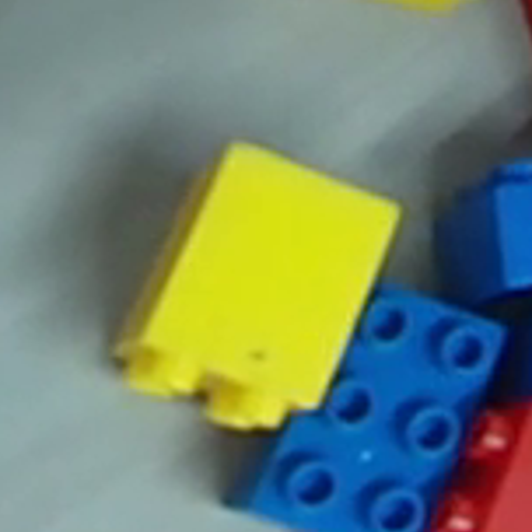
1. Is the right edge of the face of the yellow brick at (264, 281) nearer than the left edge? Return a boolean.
false
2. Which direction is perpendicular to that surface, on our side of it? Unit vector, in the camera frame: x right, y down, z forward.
x=0.26, y=-0.13, z=-0.96
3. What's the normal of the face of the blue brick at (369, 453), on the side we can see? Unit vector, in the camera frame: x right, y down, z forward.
x=0.26, y=-0.14, z=-0.96
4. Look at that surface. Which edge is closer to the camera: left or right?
the left edge
